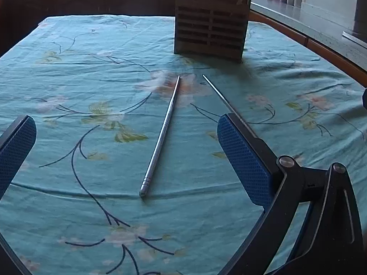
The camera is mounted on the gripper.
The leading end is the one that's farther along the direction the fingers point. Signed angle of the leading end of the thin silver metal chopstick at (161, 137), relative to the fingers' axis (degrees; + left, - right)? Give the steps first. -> Ends: upper (179, 75); lower (140, 197)
Axis, lower to upper (right, down, forward): [0.11, -0.66, 0.74]
Fingers: [-0.24, -0.60, 0.76]
Result: -20
